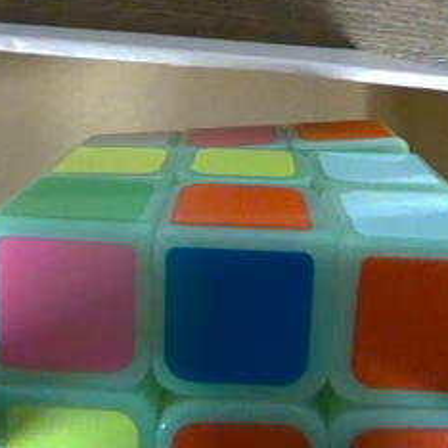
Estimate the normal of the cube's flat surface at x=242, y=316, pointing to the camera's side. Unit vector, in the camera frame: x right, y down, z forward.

x=-0.04, y=0.31, z=-0.95

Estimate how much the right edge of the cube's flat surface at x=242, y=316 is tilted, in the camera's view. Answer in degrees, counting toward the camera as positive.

1

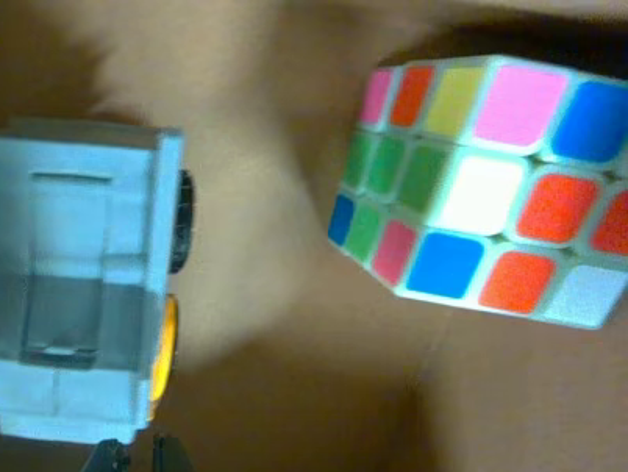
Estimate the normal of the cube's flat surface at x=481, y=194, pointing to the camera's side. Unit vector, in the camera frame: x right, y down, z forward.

x=0.28, y=0.31, z=-0.91

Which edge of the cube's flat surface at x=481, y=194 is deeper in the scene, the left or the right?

the right edge

